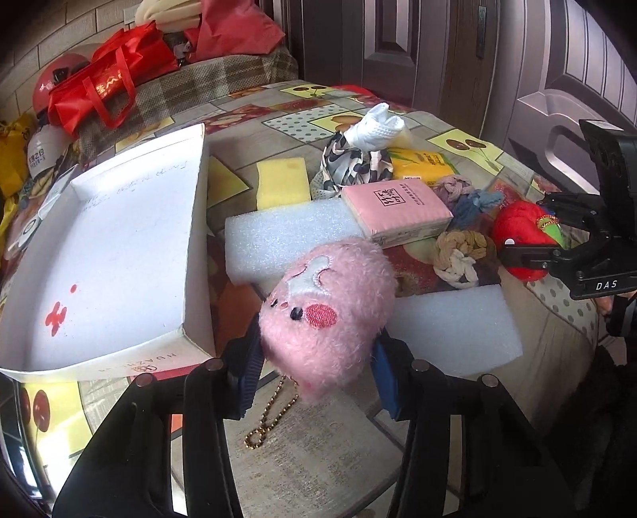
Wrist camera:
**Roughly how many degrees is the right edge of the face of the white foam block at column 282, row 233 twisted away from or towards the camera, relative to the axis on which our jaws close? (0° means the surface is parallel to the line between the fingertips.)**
2° towards

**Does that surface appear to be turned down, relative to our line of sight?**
no

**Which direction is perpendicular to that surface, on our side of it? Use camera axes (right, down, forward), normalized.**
x=0.00, y=-0.59, z=-0.81

